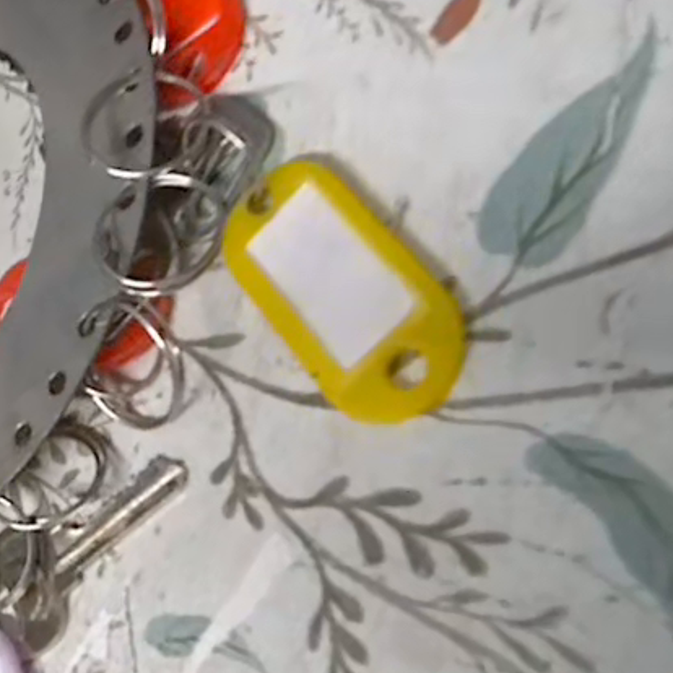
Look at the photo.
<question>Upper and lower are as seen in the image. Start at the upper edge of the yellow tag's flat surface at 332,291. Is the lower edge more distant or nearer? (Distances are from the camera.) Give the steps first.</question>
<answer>Normal (right, down, forward): x=-0.50, y=-0.22, z=-0.84
Result: Nearer.</answer>
